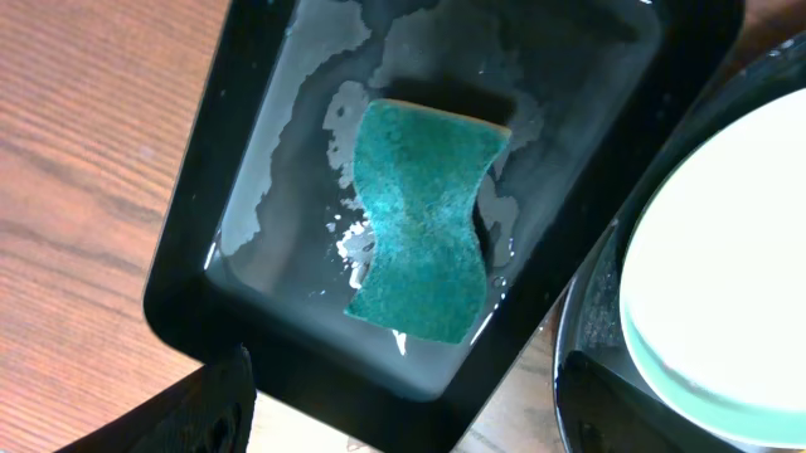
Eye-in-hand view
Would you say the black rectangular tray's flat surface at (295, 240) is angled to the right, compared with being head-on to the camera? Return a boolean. false
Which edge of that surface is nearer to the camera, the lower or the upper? the upper edge
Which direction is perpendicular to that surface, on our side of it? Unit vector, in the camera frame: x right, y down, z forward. (-0.13, 0.28, -0.95)
